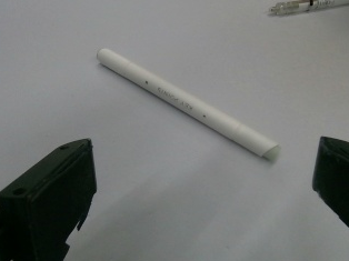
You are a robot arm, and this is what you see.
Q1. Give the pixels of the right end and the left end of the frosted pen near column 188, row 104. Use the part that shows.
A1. column 277, row 155 and column 98, row 52

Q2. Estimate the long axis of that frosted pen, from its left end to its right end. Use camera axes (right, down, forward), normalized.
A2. (0.82, 0.51, -0.26)

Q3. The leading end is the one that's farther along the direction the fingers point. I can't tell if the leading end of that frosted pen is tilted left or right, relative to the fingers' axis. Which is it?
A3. Left.

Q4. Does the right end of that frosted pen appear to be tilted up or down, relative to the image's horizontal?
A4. Down.

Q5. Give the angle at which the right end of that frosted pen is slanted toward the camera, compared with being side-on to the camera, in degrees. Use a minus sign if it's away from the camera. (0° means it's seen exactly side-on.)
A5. 18

